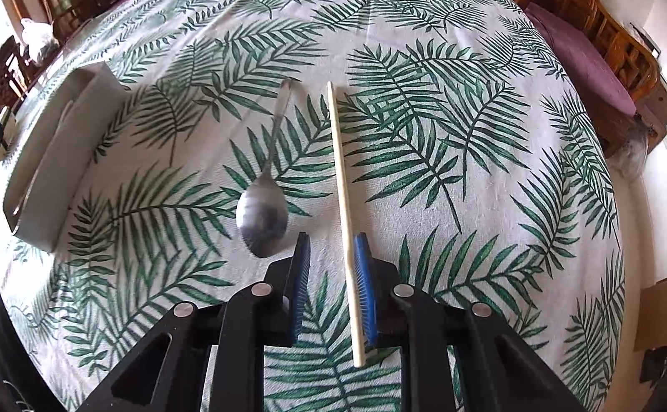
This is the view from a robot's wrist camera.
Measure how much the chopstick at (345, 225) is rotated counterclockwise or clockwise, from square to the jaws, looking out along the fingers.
Counterclockwise by 6 deg.

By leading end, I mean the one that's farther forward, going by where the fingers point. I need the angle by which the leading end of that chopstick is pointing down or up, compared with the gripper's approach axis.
Up by 48 deg.

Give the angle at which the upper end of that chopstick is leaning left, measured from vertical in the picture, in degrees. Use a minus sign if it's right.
6

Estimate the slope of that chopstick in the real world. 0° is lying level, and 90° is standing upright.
1 deg.

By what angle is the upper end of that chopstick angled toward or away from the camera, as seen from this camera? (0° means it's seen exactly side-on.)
Away from the camera by 23 deg.

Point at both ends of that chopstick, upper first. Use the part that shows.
(330, 81) and (359, 367)

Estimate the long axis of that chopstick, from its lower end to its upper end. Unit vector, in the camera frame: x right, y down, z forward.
x=-0.08, y=-0.93, z=0.35

